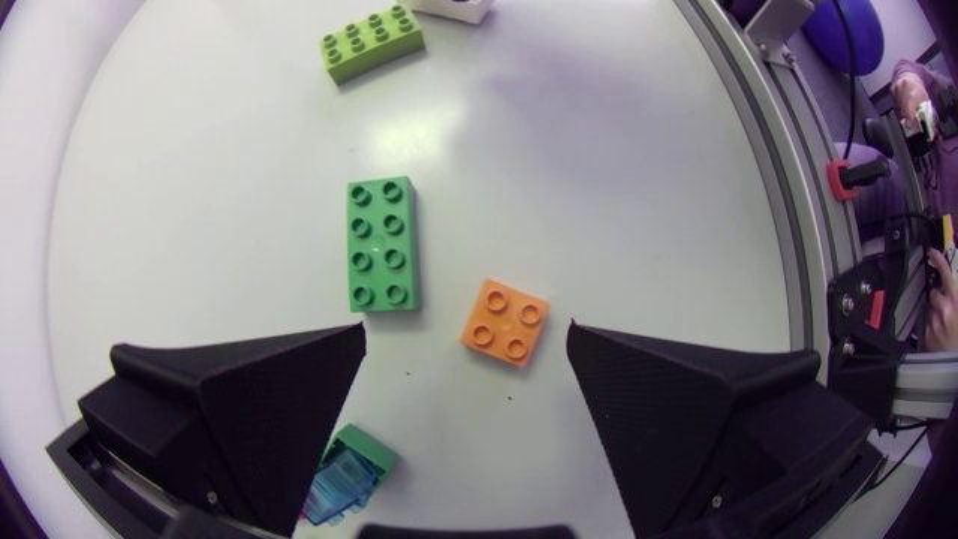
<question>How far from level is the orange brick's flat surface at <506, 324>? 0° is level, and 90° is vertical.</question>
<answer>2°</answer>
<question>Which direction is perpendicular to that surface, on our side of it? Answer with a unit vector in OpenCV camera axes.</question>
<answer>[0.00, -0.06, -1.00]</answer>
